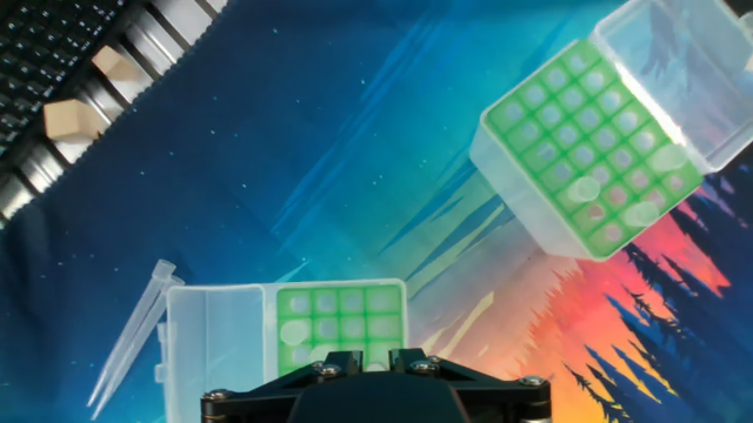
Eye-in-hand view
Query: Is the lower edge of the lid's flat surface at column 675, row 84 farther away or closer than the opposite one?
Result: closer
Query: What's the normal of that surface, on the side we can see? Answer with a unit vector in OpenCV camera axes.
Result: (-0.04, -0.08, -1.00)
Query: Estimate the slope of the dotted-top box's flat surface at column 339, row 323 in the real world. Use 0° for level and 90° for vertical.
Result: 2 deg
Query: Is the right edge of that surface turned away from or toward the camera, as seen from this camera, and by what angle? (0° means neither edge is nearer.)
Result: toward by 6 deg
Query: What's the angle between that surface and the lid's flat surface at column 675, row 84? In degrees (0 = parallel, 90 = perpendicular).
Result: 1 deg
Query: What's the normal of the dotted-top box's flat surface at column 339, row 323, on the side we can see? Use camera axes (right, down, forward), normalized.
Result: (-0.04, -0.09, -0.99)
